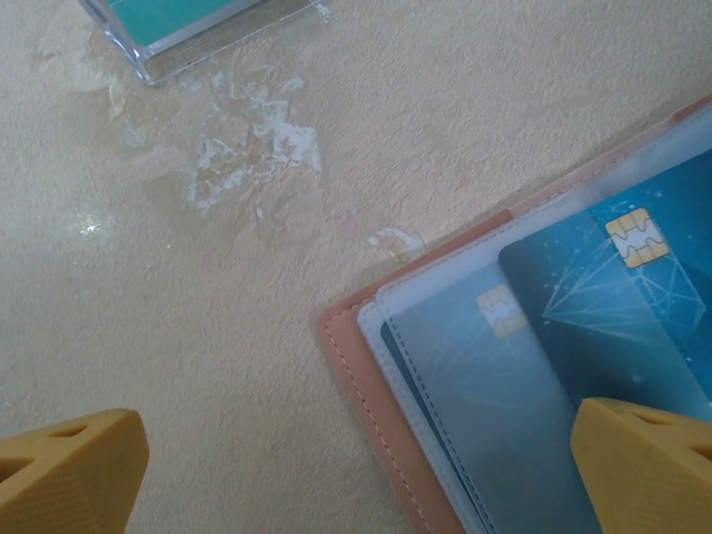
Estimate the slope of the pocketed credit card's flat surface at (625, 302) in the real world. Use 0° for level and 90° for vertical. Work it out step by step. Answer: Normal (right, down, forward): (-0.24, -0.08, -0.97)
Up: (-0.16, -0.14, -0.98)
Result: 6°
